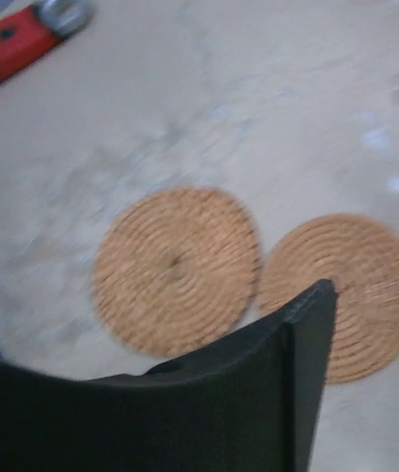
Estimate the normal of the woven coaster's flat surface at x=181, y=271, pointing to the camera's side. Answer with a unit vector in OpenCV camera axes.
[-0.51, -0.25, -0.82]

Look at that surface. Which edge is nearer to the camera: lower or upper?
the lower edge

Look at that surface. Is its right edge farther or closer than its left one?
closer

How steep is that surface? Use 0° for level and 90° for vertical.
0°

